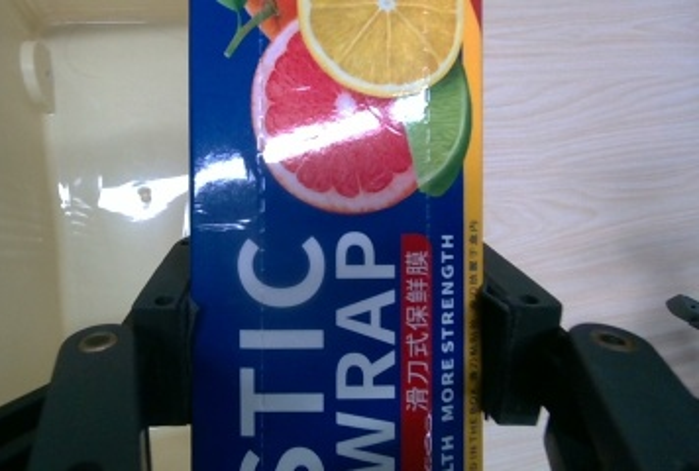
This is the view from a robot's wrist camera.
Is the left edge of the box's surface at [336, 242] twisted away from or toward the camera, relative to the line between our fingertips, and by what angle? 1 degree toward.
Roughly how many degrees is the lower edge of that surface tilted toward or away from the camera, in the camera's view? 0 degrees.
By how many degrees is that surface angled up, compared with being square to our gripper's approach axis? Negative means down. 19
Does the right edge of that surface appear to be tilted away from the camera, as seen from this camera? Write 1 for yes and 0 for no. 1
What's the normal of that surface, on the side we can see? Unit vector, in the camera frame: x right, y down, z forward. x=0.17, y=-0.02, z=-0.98
